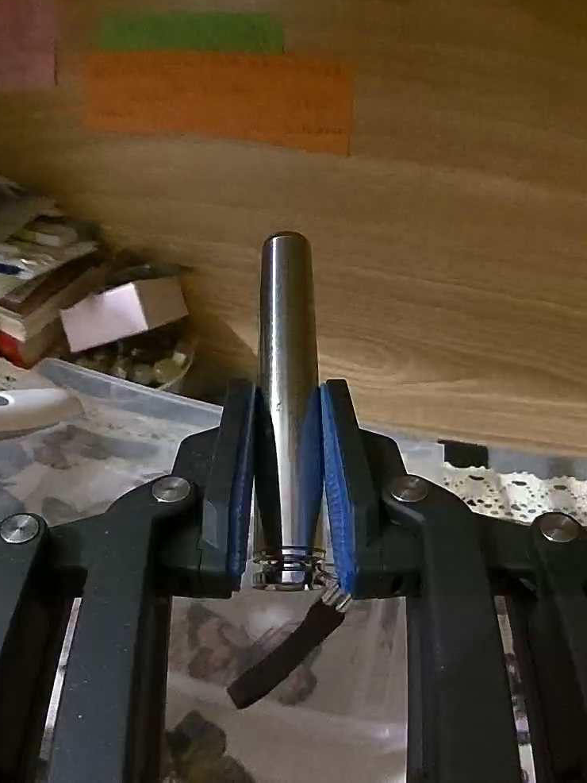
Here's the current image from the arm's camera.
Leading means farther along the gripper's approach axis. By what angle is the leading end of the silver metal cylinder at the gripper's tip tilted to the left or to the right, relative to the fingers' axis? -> 0 degrees.
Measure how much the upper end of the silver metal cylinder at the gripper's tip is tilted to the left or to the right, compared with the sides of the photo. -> To the left by 1 degree.
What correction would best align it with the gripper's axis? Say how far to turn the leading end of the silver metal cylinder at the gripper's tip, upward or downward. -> Turn it downward by 33 degrees.
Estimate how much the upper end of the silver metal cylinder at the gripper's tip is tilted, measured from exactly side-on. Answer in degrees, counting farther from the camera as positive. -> 31
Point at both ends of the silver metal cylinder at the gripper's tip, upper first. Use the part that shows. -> <286, 232> and <289, 589>
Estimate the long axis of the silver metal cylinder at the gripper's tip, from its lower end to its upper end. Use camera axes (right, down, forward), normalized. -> [-0.02, -0.87, 0.49]
